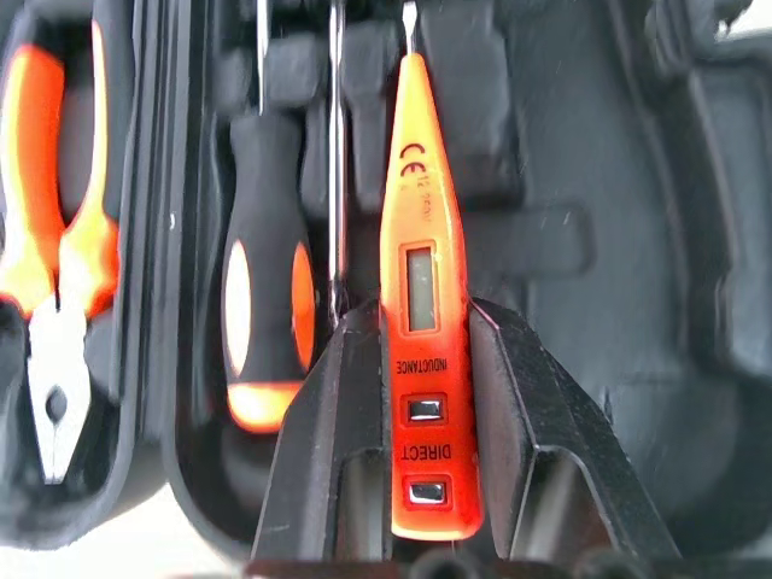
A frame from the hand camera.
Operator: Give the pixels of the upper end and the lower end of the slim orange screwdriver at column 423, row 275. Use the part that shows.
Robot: column 410, row 1 and column 434, row 540
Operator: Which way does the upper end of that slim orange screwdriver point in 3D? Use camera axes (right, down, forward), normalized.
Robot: (-0.02, -0.95, 0.30)
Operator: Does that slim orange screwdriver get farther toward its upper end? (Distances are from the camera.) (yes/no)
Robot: yes
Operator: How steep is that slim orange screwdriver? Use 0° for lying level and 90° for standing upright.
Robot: 8°
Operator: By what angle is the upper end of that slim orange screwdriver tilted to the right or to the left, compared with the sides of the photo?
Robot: 3° to the left
